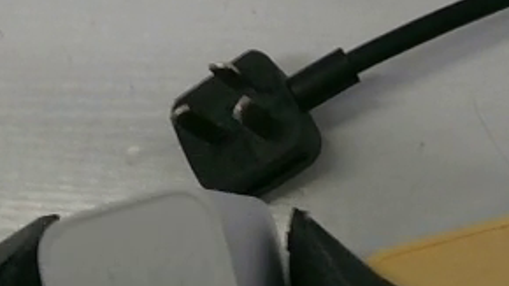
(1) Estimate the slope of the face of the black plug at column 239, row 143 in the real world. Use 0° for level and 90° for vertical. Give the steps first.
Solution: Normal (right, down, forward): (-0.21, -0.25, -0.95)
Up: (-0.21, -0.24, -0.95)
Result: 0°.
